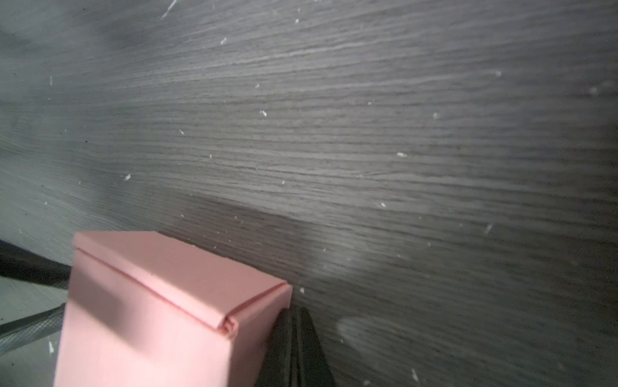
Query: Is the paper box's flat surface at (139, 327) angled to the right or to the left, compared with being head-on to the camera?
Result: left
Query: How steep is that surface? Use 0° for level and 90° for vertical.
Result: 0°
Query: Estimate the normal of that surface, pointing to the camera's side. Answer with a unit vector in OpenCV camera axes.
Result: (-0.36, -0.06, -0.93)
